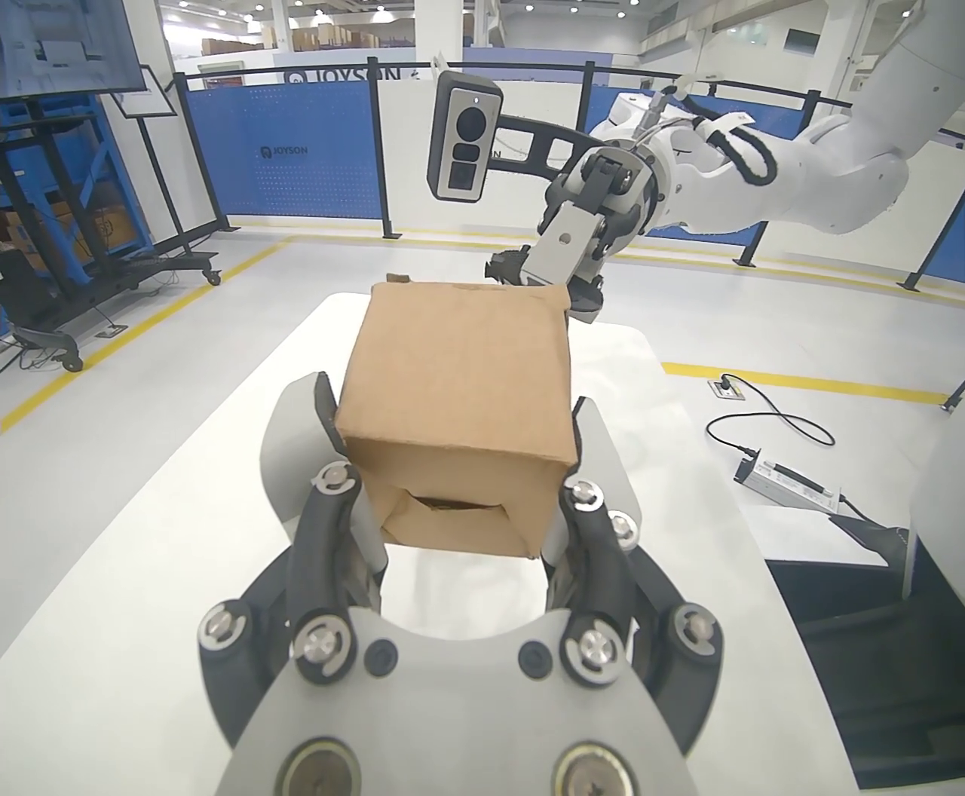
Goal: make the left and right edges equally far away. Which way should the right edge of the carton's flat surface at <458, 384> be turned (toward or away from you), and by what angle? turn it toward me by 2°
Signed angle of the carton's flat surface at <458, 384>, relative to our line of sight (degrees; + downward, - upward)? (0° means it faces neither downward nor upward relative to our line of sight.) -44
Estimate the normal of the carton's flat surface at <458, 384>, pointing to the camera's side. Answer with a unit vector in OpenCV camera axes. x=0.08, y=-0.66, z=-0.75
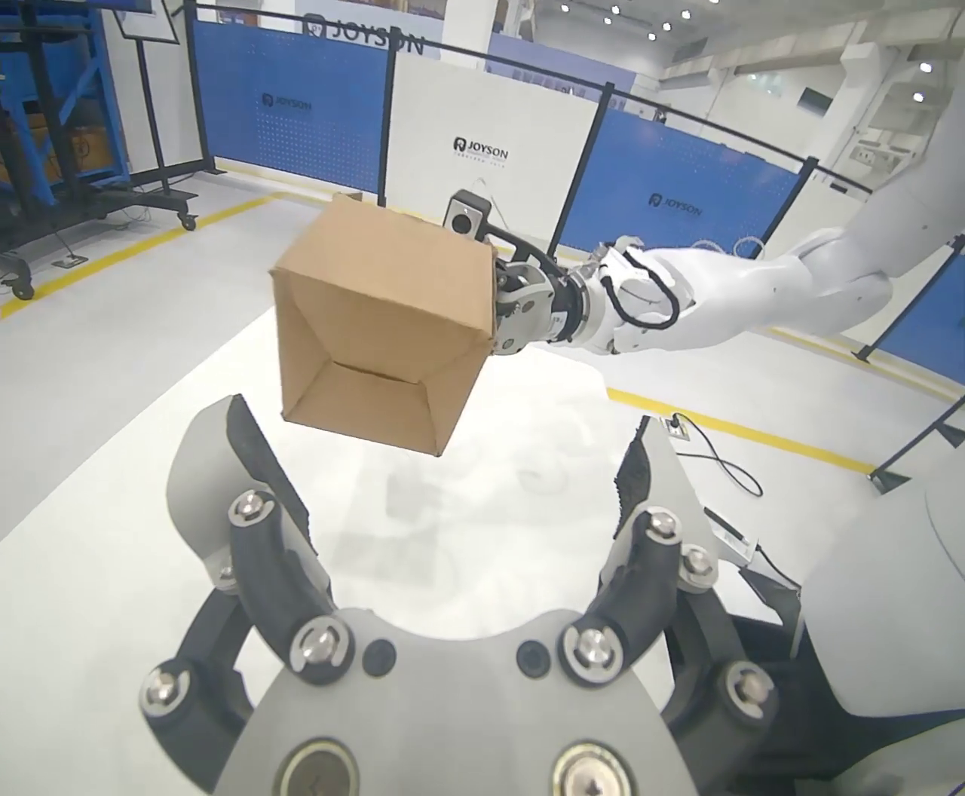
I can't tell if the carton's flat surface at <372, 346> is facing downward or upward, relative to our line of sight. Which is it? down
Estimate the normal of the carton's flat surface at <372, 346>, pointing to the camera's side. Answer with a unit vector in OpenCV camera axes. x=-0.01, y=0.71, z=-0.70
